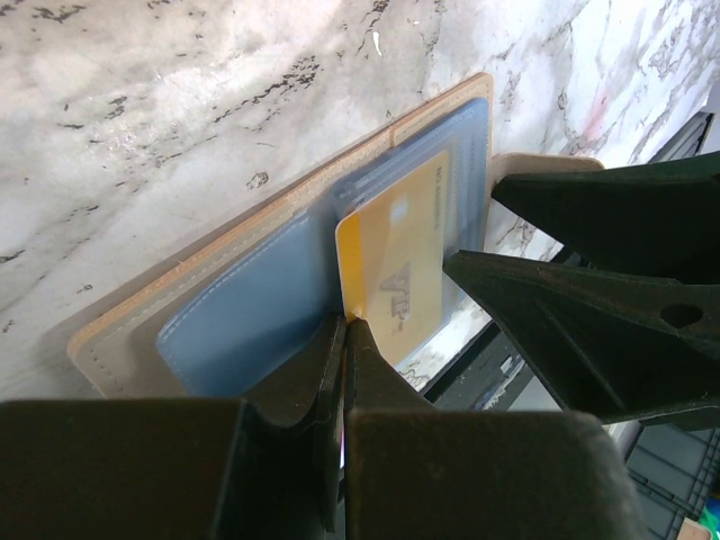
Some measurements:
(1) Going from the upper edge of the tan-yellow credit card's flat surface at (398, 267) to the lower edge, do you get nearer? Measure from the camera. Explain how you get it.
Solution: Normal (right, down, forward): [0.74, 0.37, -0.57]
Result: nope
